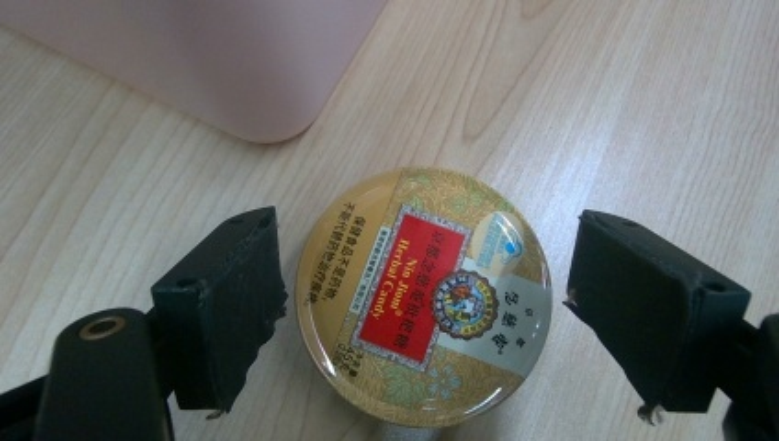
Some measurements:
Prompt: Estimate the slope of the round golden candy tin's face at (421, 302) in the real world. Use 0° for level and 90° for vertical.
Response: 2°

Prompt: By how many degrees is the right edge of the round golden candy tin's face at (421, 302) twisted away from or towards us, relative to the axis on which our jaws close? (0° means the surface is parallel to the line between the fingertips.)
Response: towards us by 1°

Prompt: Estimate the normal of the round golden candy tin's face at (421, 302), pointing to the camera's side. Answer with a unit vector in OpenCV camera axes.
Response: x=-0.02, y=-0.25, z=-0.97

